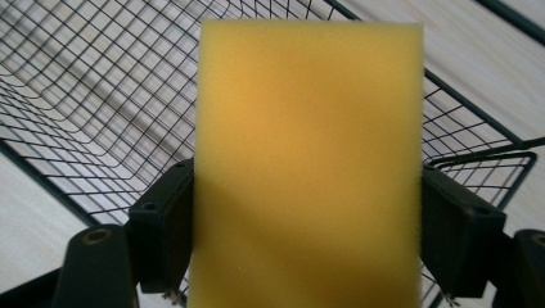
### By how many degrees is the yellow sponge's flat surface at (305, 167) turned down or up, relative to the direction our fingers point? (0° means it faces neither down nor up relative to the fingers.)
17 degrees up

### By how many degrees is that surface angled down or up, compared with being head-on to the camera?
3 degrees down

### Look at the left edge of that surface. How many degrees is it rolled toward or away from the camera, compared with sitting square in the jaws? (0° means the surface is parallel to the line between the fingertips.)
0 degrees

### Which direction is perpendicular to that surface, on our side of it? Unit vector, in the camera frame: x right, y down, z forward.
(0.00, 0.01, -1.00)

